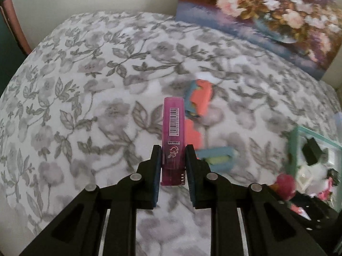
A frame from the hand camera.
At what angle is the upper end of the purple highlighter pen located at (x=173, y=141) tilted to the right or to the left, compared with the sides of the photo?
0°

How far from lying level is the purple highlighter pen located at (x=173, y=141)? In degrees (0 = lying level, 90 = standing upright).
4°

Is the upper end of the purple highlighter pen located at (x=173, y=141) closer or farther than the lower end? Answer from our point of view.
farther

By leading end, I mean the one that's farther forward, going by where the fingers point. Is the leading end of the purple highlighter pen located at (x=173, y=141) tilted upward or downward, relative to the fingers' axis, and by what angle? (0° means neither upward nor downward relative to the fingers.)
upward by 51°

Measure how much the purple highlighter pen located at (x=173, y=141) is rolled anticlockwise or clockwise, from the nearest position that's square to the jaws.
0°

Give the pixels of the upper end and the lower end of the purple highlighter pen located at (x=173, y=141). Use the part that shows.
(x=173, y=97) and (x=173, y=185)

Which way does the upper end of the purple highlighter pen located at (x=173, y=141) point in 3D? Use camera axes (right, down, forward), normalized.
[0.00, -0.95, 0.30]

